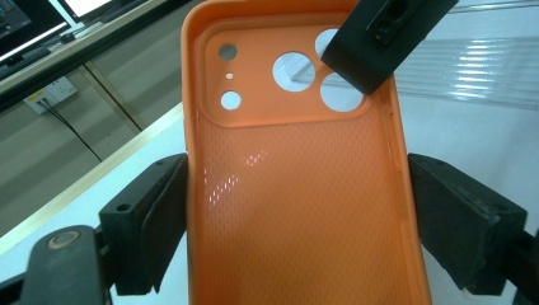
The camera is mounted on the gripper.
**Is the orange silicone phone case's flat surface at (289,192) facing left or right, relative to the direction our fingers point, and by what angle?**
0°.

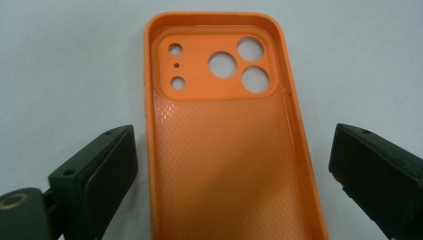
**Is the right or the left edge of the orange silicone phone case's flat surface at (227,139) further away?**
The right edge.

